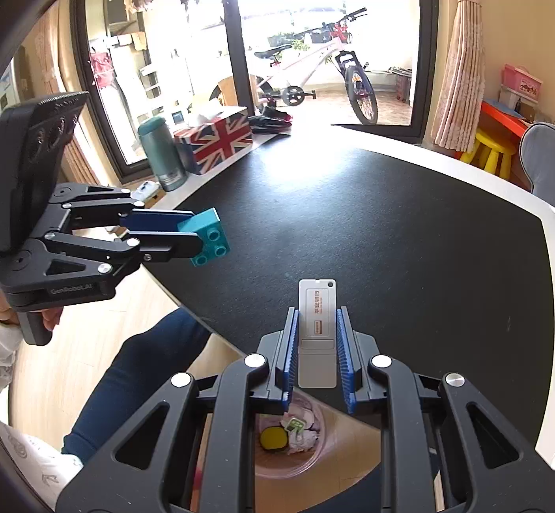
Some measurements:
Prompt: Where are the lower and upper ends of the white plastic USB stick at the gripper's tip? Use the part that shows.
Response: (x=317, y=388) and (x=317, y=279)

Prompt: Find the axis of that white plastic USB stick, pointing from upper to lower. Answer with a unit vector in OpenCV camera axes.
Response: [-0.06, 0.95, -0.31]

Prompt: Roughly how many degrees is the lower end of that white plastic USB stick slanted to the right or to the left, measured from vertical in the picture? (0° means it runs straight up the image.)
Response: 0 degrees

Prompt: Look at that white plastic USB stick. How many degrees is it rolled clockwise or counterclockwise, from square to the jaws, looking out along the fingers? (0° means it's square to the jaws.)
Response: 0 degrees

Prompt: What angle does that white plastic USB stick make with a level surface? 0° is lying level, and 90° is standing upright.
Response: 21 degrees

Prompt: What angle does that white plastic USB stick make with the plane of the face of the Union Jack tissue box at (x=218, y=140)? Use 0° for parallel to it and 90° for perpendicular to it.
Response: 31 degrees

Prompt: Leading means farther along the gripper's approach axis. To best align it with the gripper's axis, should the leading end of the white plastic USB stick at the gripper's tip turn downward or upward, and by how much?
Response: Turn it 57 degrees down

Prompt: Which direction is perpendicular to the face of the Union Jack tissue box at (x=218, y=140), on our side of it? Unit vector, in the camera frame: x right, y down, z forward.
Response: [0.75, 0.42, -0.52]

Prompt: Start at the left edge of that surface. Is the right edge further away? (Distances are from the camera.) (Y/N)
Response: Y

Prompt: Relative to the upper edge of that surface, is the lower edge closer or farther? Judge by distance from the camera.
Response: Farther

